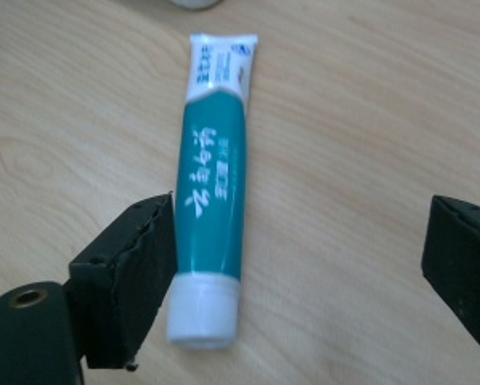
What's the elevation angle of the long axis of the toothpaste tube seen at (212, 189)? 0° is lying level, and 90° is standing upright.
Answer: 2°
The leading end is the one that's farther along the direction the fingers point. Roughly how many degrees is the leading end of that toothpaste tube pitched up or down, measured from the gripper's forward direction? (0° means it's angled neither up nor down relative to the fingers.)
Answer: 40° up
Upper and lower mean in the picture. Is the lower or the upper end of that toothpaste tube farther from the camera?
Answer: the upper end
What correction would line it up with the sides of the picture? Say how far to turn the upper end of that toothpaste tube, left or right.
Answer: turn it 3° left
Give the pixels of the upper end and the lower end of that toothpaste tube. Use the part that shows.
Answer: (222, 31) and (203, 348)
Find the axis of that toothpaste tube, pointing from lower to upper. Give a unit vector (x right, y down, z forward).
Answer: [0.01, -0.85, 0.53]
